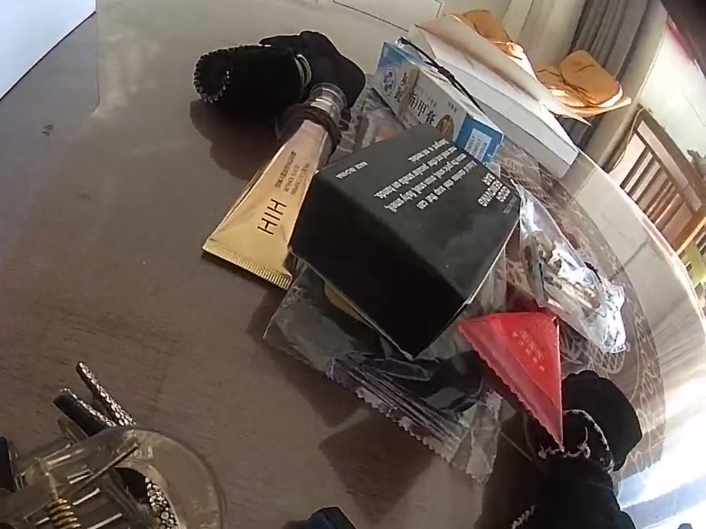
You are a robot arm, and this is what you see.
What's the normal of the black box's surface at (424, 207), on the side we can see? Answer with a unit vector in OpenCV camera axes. [0.40, -0.66, -0.64]
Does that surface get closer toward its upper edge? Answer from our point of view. no
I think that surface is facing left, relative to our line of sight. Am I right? no
